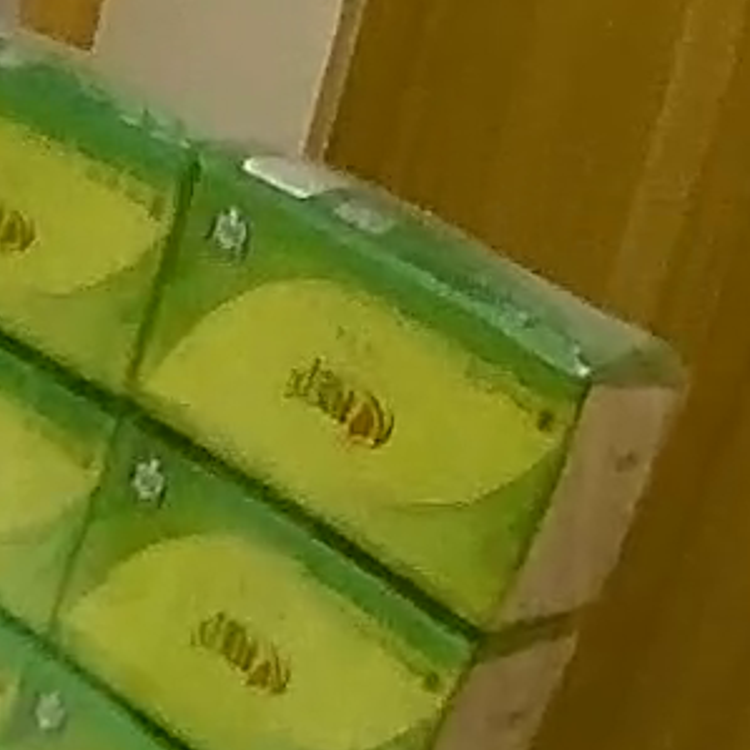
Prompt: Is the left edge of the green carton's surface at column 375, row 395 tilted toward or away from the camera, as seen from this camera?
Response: Away

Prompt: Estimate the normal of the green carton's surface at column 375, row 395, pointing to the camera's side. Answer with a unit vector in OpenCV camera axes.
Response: [-0.41, -0.02, -0.91]

